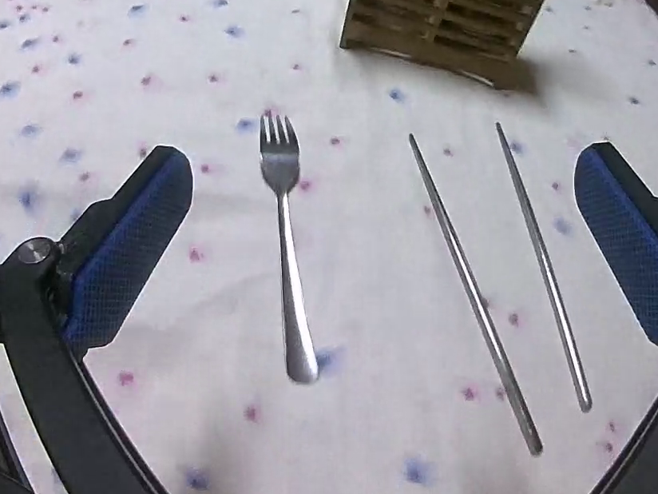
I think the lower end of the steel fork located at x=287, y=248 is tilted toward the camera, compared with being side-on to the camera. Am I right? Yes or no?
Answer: yes
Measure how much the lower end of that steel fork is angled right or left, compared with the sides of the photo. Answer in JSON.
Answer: {"direction": "right", "degrees": 6}
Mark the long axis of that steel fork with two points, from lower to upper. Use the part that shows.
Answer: x=304, y=384 and x=276, y=110
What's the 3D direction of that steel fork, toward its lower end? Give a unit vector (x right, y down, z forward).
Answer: [0.13, 0.88, -0.46]
